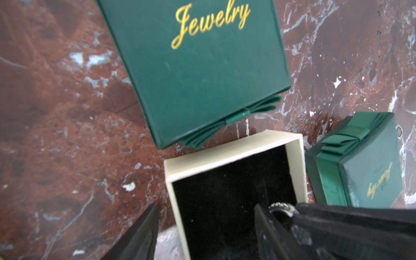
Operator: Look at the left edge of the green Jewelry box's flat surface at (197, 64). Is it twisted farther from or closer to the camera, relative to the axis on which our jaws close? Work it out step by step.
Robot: Normal (right, down, forward): [0.37, 0.07, -0.93]
Line between the fingertips: [1.00, 0.00, 0.00]
Result: Closer
